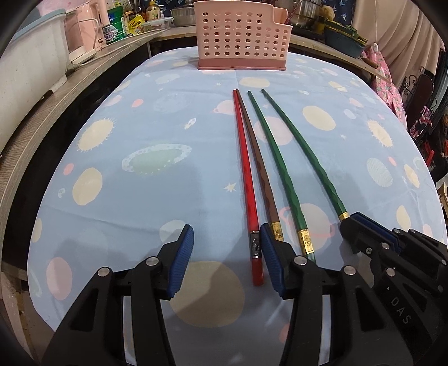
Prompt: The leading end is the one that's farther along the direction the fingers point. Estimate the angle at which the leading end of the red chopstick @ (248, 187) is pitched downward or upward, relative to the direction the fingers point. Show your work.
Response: Ends: upper (234, 89); lower (258, 286)
Axis, lower to upper (right, down, forward): [-0.04, -0.86, 0.51]
Fingers: [0.00, -0.27, 0.96]
Result: 44° up

